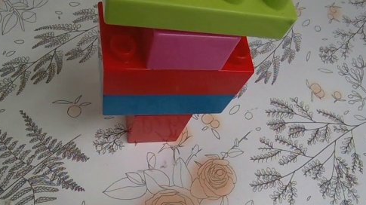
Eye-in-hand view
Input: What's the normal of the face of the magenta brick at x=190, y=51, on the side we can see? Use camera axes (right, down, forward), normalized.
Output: x=0.19, y=0.84, z=-0.51
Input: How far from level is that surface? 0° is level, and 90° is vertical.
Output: 86 degrees
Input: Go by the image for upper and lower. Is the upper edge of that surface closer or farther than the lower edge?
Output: closer
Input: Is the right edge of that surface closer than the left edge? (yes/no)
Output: no
